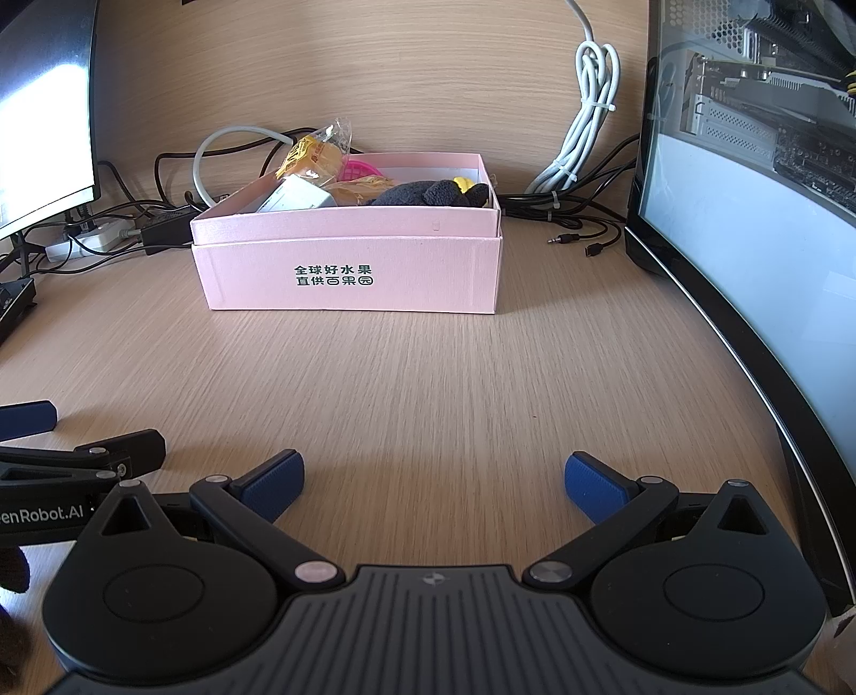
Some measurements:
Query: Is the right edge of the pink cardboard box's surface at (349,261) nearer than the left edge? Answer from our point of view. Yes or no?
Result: yes
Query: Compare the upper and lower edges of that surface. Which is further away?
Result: the lower edge
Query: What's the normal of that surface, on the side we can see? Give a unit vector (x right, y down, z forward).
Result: (-0.08, 0.60, -0.79)
